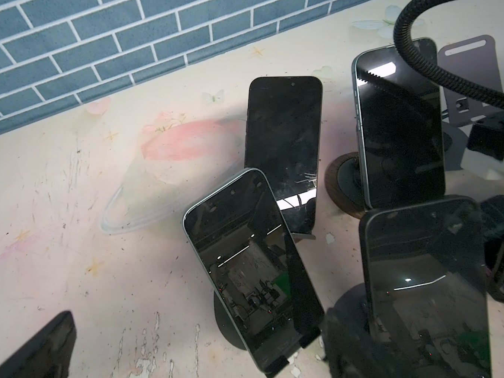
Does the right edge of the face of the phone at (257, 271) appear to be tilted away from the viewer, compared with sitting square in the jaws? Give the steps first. Normal (right, down, forward): (0.47, 0.13, -0.87)
Line between the fingertips: (0.97, -0.01, 0.23)
Result: yes
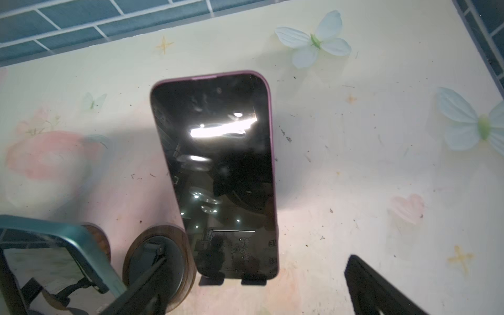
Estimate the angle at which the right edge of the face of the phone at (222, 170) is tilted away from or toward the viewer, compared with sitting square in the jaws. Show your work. Normal (right, down, forward): (-0.10, 0.33, -0.94)
Line between the fingertips: (1.00, 0.00, -0.01)
Result: toward by 5 degrees
